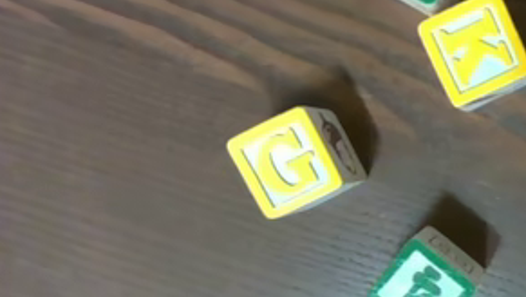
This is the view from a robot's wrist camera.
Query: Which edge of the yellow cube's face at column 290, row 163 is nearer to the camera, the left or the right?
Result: The right edge
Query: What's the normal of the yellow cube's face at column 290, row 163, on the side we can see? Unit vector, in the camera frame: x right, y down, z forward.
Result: (-0.42, 0.02, -0.91)
